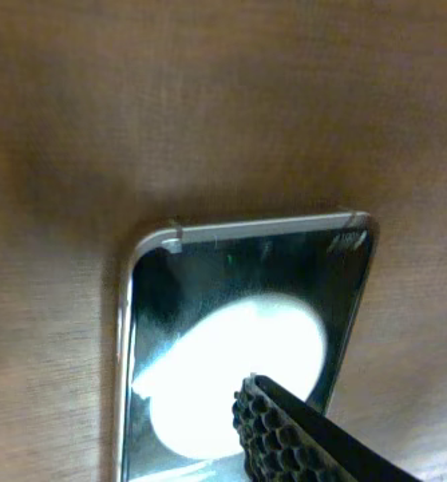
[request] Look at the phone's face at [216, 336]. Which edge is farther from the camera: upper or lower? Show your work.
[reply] Normal (right, down, forward): (0.49, 0.37, -0.79)
Result: lower
